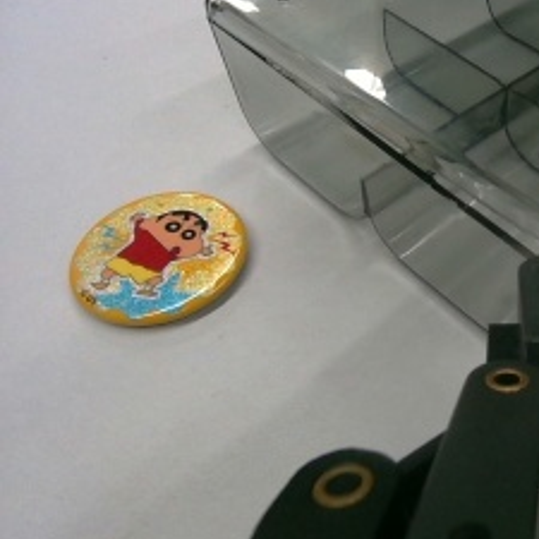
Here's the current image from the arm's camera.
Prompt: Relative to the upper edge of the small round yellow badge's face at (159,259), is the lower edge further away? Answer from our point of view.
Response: no

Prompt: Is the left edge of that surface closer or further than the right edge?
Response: further

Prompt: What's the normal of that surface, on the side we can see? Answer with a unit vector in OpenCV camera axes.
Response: (-0.22, -0.53, -0.82)

